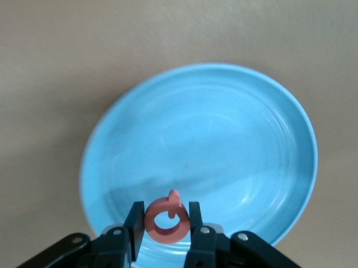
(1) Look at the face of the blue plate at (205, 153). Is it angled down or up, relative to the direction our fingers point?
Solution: Down
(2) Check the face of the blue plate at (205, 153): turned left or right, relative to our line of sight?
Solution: Right
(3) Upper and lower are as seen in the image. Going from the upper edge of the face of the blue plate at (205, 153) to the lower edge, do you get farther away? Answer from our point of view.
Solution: Yes
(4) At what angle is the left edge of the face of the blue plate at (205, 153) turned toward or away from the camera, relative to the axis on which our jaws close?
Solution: 7 degrees toward the camera
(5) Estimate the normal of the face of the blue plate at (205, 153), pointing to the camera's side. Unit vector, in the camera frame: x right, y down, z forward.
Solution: x=0.12, y=0.31, z=-0.94
